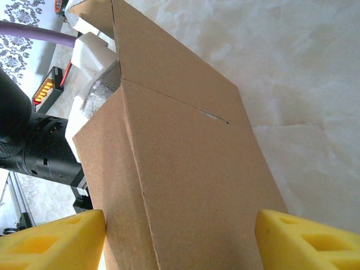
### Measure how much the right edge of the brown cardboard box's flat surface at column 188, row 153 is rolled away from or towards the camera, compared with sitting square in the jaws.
Away from the camera by 48°.

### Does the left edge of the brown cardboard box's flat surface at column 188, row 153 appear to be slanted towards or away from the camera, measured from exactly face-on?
Towards the camera.

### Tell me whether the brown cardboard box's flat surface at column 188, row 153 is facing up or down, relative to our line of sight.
Up.

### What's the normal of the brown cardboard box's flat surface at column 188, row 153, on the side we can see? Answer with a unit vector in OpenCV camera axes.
[0.75, -0.39, -0.53]

